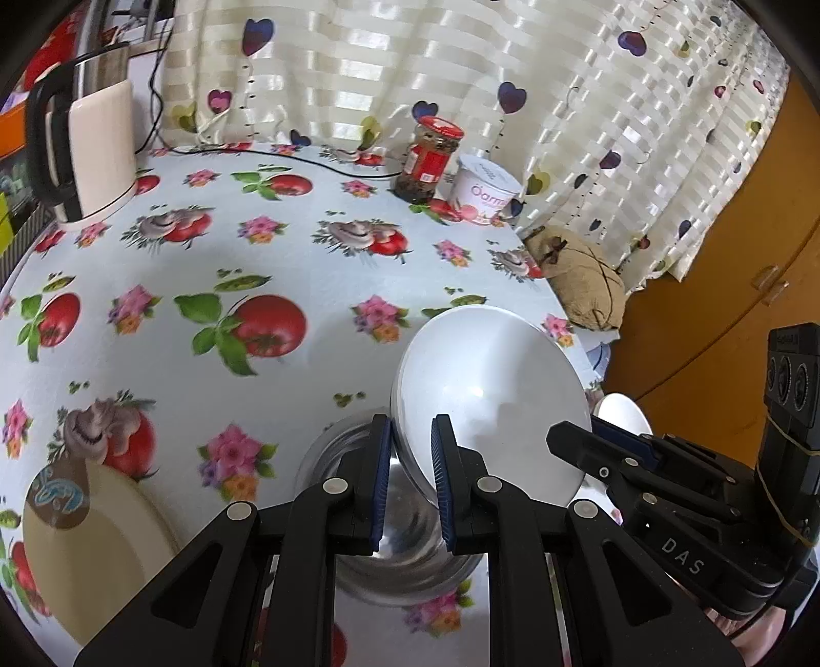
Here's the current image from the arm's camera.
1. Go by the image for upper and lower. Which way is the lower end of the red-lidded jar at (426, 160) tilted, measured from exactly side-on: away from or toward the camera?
away
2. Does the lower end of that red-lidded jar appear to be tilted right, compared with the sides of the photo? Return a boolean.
false
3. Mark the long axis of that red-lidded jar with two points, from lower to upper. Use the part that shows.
(409, 202) and (444, 119)
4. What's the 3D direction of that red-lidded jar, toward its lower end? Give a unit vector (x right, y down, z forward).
[-0.32, 0.58, 0.75]
